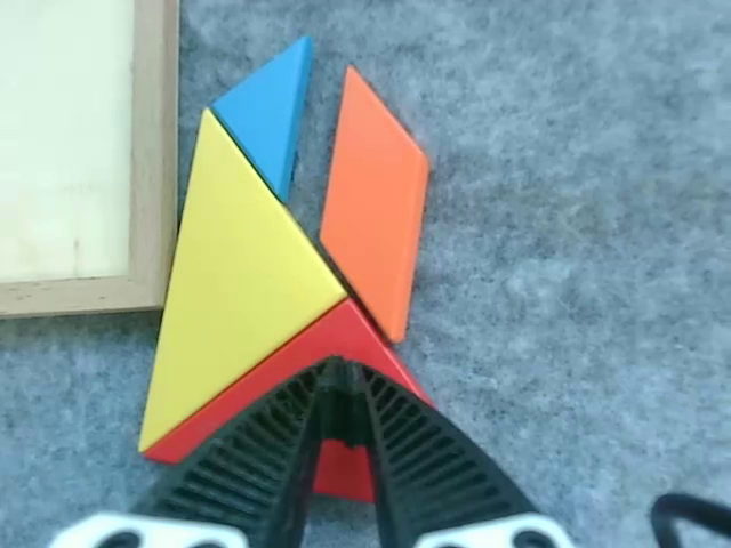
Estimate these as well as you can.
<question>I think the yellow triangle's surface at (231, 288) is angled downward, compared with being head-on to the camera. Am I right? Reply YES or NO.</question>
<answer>NO</answer>
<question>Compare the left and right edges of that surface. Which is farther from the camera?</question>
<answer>The left edge</answer>
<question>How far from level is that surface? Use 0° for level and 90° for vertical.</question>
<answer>5 deg</answer>
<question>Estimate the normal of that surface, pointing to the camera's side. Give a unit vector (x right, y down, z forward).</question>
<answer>(-0.25, -0.15, -0.96)</answer>
